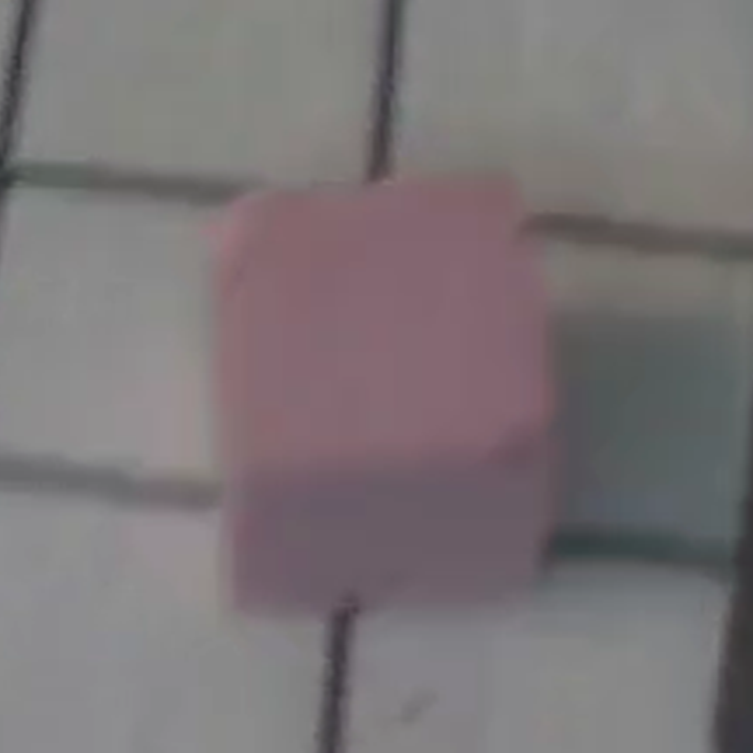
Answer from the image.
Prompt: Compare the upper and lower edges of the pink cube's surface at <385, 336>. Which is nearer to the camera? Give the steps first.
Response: Normal (right, down, forward): [0.04, -0.44, -0.90]
Result: Lower.

